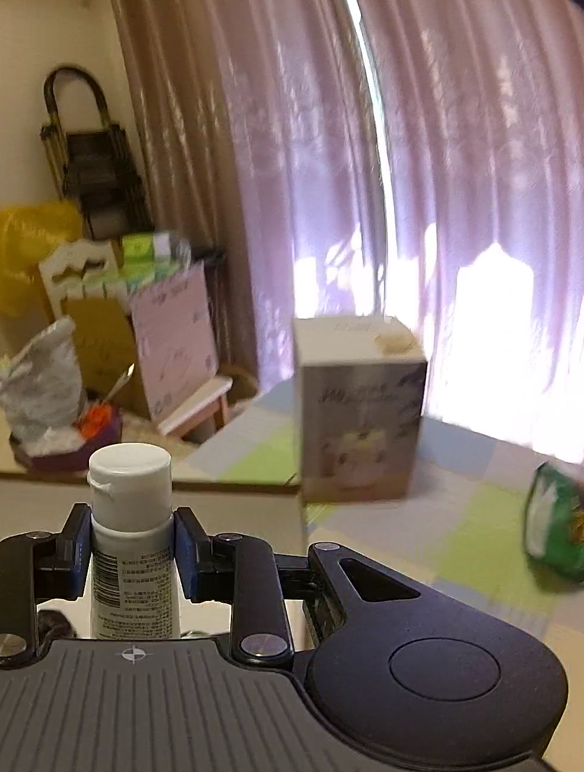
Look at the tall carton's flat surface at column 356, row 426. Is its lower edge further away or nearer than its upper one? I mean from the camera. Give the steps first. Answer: Normal (right, down, forward): x=0.06, y=0.48, z=-0.88
Result: further away
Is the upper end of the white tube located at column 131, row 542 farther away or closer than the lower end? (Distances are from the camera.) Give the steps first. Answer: Ends: upper column 127, row 443; lower column 135, row 640
Axis, lower to upper (right, down, forward): x=0.00, y=-1.00, z=-0.07
Result: closer
